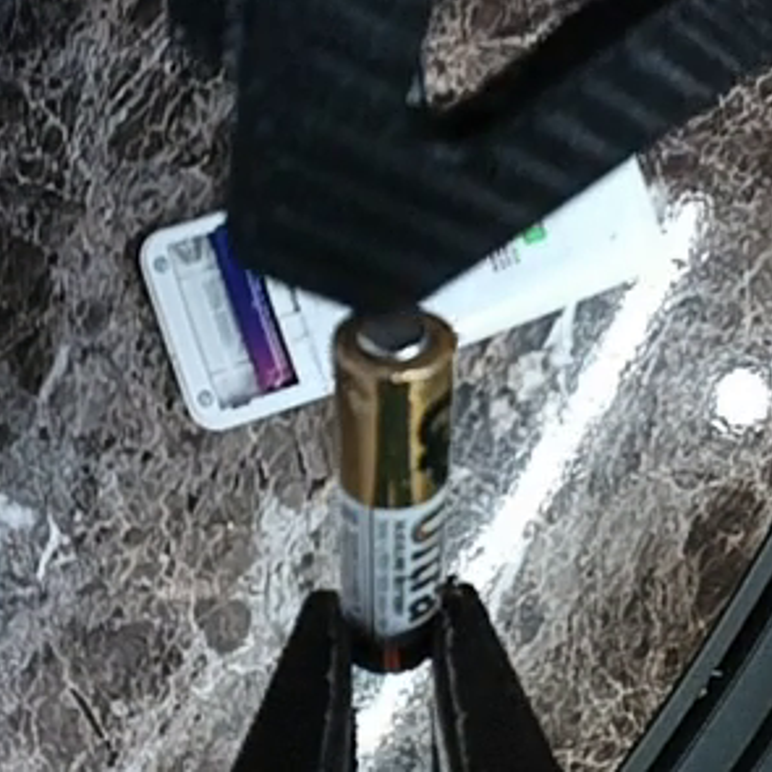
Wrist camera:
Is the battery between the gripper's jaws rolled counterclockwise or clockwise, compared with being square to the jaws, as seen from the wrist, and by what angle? 1° CW
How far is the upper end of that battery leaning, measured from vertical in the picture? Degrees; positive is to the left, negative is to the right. -1
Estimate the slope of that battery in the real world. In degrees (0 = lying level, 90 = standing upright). 34°
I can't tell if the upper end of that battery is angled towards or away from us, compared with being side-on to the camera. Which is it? Towards
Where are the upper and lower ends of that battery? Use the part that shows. column 398, row 309 and column 390, row 671
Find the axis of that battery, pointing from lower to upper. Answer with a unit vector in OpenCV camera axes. x=0.01, y=-0.80, z=-0.59
